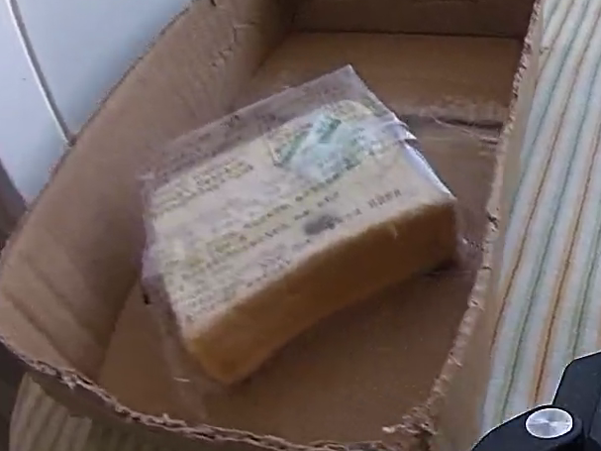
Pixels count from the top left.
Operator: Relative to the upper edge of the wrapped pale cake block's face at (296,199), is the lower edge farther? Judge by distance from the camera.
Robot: No.
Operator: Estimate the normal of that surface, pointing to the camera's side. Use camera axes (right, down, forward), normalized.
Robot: (-0.26, -0.55, -0.79)
